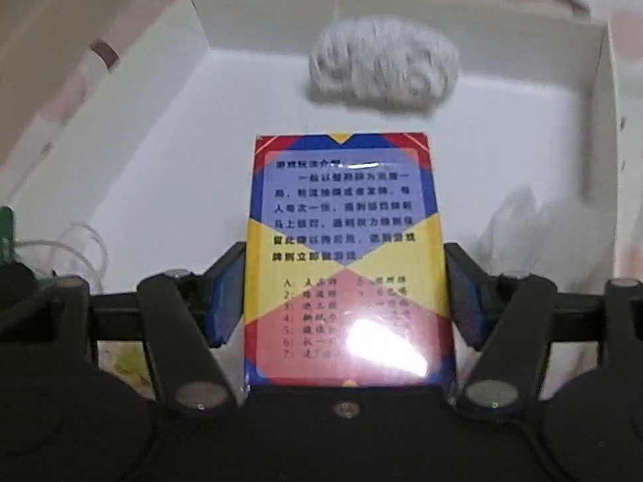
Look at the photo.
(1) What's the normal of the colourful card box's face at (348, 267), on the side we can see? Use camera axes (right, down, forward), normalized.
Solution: (-0.10, -0.38, -0.92)
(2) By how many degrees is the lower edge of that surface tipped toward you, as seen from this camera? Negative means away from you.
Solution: 19
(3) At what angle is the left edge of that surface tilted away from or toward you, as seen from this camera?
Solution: 3 degrees away
